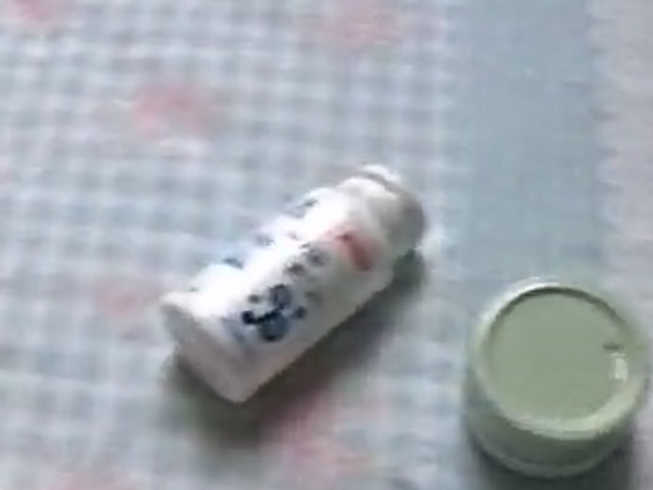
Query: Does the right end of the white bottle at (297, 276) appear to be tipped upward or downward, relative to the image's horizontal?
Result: upward
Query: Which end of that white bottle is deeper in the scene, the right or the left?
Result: the right end
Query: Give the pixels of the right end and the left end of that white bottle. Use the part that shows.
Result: (409, 189) and (186, 364)
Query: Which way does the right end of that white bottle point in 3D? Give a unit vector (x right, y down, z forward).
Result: x=0.72, y=-0.56, z=0.42
